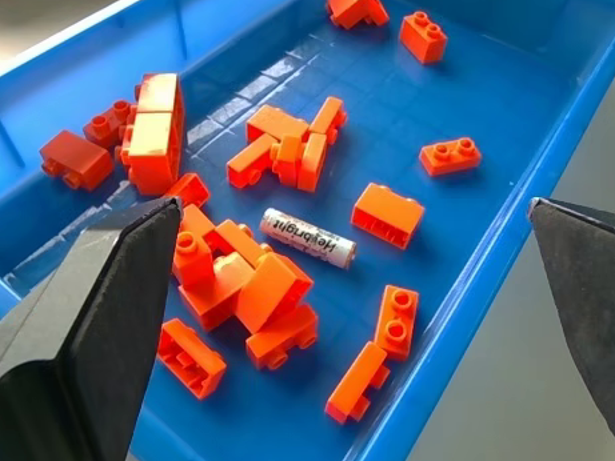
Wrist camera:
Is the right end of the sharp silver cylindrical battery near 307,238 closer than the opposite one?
yes
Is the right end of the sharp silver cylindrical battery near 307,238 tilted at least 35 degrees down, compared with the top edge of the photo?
no
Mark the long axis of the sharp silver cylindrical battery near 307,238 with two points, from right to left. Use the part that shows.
352,257 and 262,218
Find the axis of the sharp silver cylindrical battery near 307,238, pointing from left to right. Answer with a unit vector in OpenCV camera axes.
(0.89, 0.39, -0.22)
